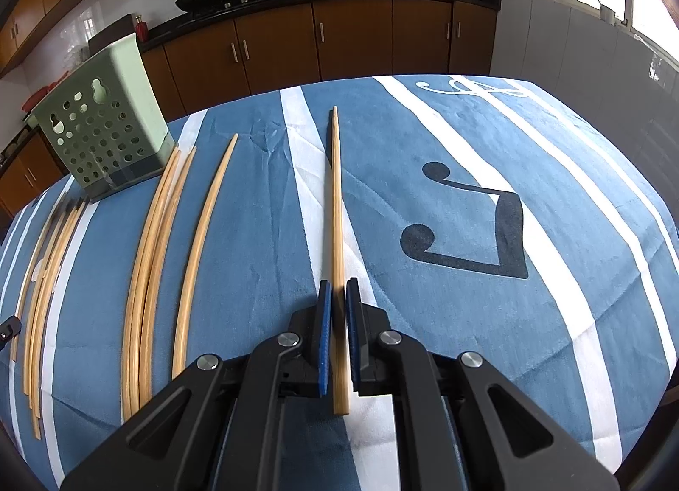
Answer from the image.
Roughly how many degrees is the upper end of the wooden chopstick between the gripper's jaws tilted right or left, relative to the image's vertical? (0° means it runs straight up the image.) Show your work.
Ends: upper (335, 106); lower (341, 415)
Result: 1° left

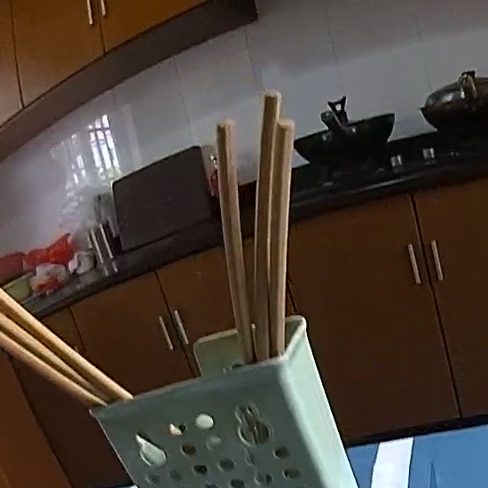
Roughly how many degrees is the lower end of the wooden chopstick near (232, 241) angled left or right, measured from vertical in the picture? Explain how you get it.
Ends: lower (249, 363); upper (224, 120)
Result: 6° right

